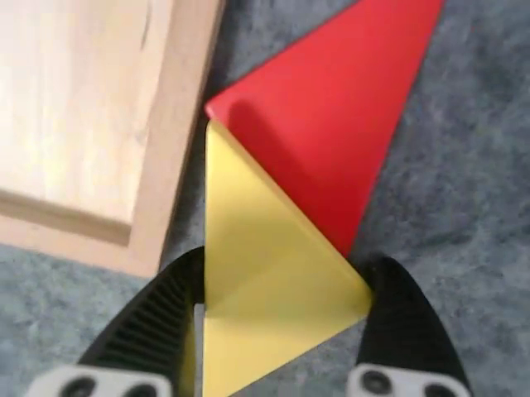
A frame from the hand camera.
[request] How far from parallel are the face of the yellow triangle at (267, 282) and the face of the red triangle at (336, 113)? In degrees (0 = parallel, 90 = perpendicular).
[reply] 3 degrees.
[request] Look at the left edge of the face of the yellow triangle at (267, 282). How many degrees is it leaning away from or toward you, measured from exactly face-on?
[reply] Away from me by 2 degrees.
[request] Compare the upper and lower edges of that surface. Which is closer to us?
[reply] The upper edge.
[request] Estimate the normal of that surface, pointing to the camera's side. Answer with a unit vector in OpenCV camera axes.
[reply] (-0.04, 0.43, -0.90)
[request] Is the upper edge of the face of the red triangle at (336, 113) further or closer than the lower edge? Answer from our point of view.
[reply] Closer.
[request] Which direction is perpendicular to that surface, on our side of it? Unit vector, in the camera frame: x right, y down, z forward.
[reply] (0.00, 0.40, -0.92)
